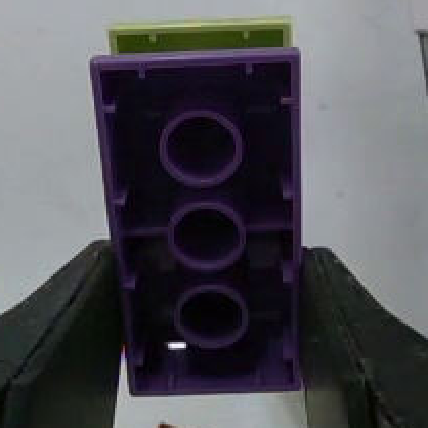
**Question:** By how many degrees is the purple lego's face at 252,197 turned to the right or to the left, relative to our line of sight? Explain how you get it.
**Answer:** Normal (right, down, forward): [-0.06, 0.44, -0.90]
Result: 1° to the left.

